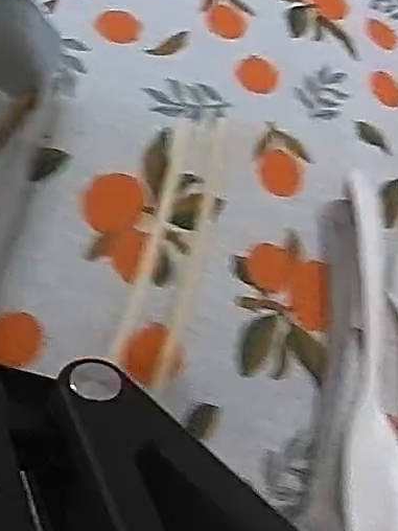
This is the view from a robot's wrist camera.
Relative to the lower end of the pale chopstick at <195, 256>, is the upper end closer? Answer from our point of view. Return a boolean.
false
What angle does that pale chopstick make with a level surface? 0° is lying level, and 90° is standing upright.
0°
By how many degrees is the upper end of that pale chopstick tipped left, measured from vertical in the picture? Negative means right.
-13
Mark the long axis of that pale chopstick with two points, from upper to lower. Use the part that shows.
<220, 118> and <156, 390>
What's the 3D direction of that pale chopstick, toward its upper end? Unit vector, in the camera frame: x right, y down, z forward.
x=0.17, y=-0.86, z=0.48
